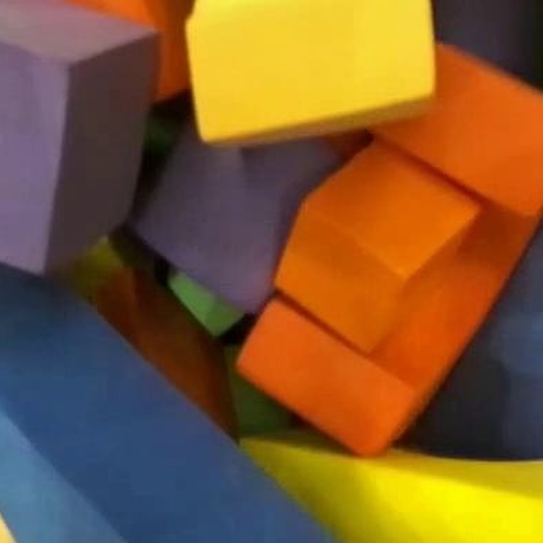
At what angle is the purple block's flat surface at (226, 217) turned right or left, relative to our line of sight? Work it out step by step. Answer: Normal (right, down, forward): (-0.43, 0.30, -0.85)
Result: Left by 29°
